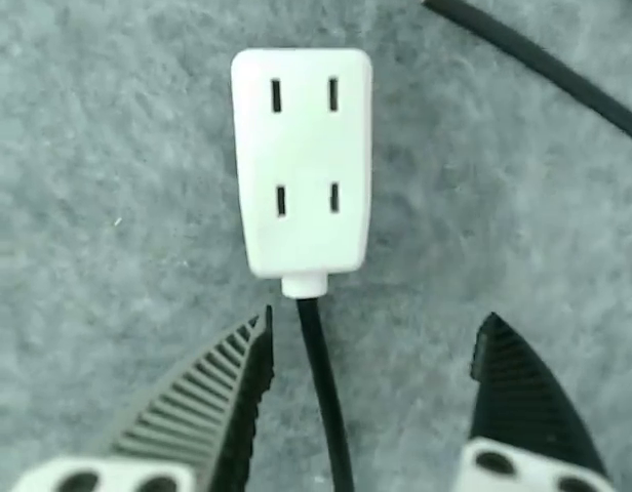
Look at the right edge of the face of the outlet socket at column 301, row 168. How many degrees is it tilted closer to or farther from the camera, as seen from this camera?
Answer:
5° farther
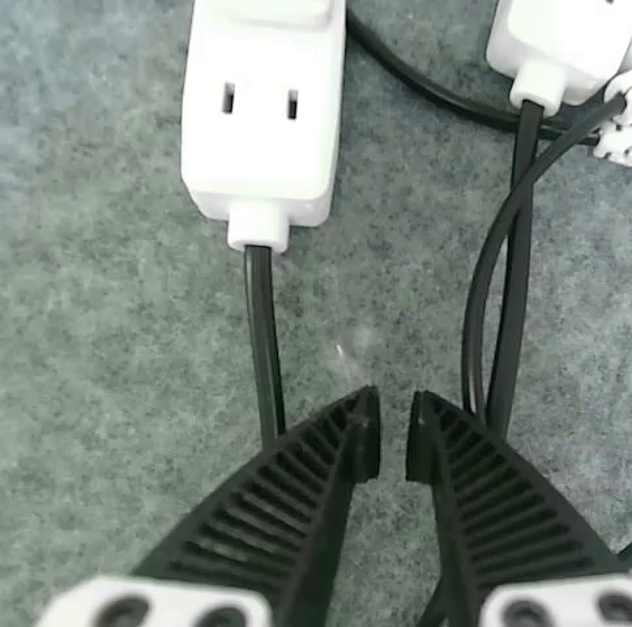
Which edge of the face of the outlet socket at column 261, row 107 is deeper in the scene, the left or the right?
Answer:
Left
